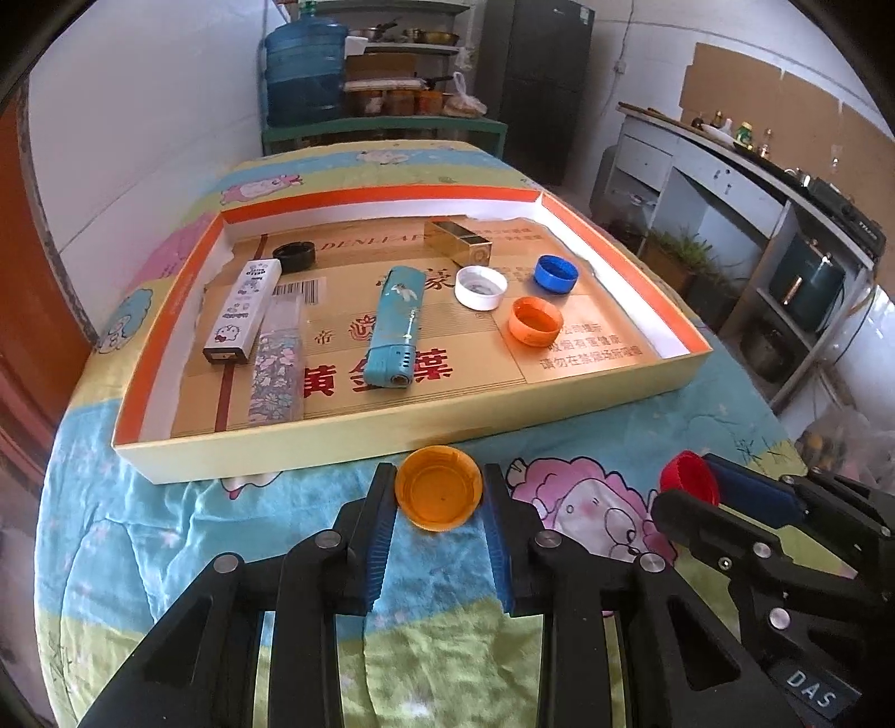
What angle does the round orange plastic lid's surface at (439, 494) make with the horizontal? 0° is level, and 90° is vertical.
20°

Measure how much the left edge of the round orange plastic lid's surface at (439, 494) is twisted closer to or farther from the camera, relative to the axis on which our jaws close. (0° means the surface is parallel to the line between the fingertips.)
closer by 8°

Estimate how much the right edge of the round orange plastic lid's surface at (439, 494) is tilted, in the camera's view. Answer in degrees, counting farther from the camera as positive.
9

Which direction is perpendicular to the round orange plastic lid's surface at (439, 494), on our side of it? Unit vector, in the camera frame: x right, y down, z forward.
(0.17, -0.39, -0.90)

